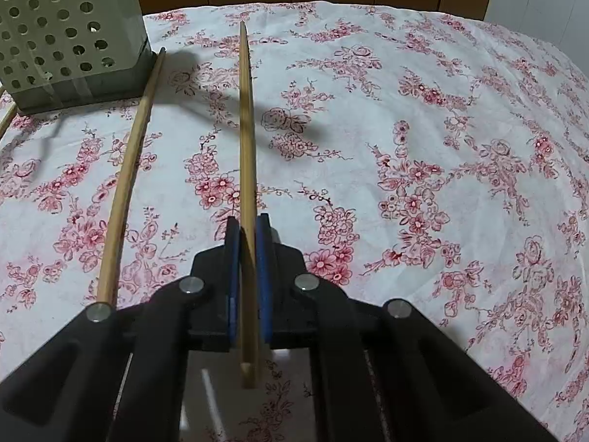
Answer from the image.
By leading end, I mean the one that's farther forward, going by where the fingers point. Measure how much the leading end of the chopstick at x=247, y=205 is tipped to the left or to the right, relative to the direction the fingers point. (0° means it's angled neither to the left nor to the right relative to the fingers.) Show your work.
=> Ends: upper x=244, y=21; lower x=250, y=387
Axis, lower to upper (right, down, forward): x=-0.11, y=-0.86, z=0.49
Fingers: x=-0.15, y=-0.47, z=0.87
Result: 1° to the left
